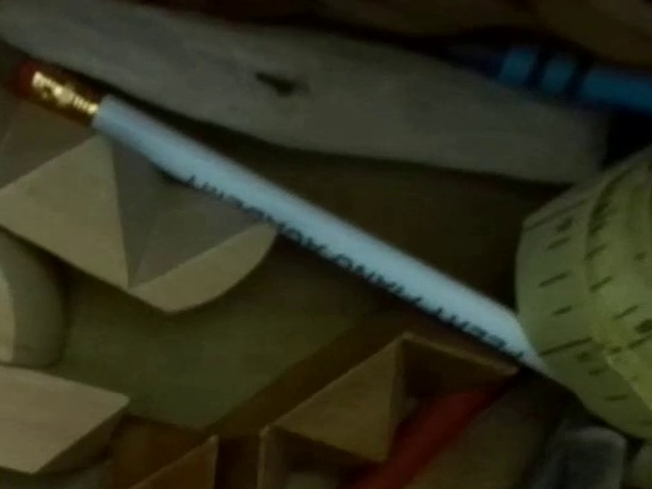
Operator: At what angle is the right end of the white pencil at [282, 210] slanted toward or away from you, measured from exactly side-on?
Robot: Away from me by 6 degrees
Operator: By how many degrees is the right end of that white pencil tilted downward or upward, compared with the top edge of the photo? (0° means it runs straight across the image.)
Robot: Downward by 29 degrees
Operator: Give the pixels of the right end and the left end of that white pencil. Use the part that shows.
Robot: [554, 362] and [24, 67]
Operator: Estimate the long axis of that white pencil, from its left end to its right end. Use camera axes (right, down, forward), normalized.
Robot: [0.85, 0.50, 0.15]
